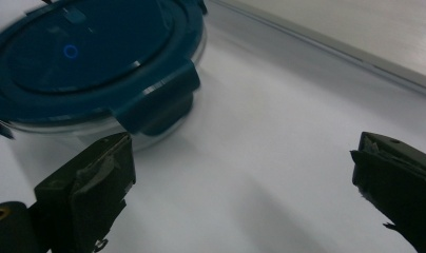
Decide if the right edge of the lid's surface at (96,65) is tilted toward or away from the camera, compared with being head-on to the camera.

toward

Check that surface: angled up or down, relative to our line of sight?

up

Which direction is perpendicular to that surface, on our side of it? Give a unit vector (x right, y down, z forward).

[-0.14, -0.53, -0.84]

